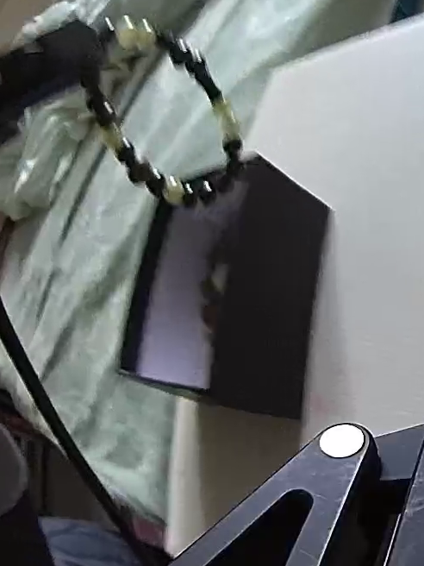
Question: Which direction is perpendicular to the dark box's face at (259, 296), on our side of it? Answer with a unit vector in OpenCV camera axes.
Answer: x=0.55, y=-0.06, z=-0.83

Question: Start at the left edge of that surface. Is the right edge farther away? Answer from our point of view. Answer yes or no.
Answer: Yes.

